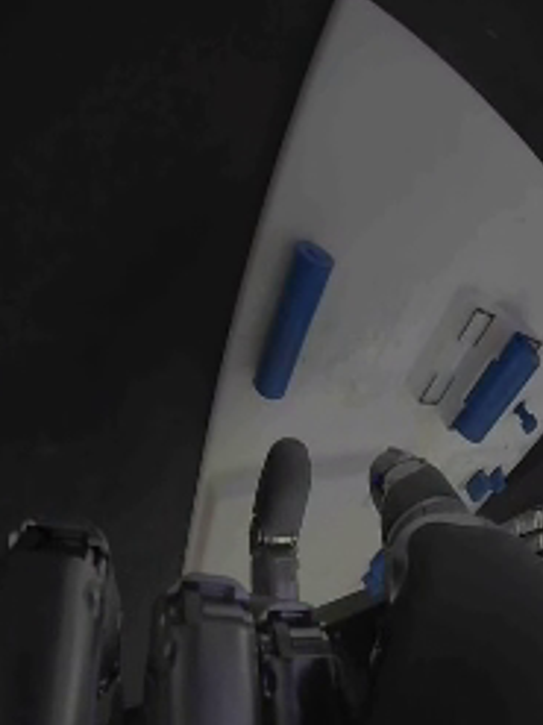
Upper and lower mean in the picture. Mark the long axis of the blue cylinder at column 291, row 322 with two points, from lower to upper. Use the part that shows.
column 265, row 397 and column 319, row 247
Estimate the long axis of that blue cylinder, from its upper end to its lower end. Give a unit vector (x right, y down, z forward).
[-0.33, 0.80, 0.50]
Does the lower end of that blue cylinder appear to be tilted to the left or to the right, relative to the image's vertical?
left
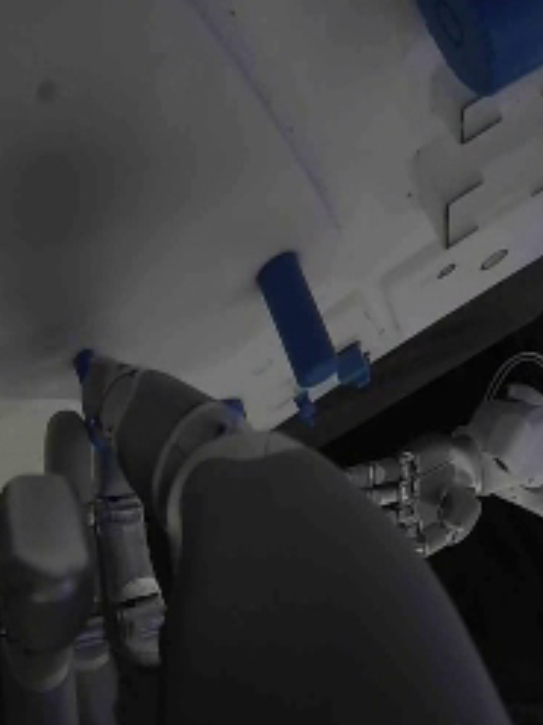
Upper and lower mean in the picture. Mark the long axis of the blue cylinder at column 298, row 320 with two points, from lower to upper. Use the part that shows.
column 322, row 380 and column 272, row 260
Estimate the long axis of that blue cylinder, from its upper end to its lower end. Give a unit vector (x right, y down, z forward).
[0.41, 0.87, -0.28]
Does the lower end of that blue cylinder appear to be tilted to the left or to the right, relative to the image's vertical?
right
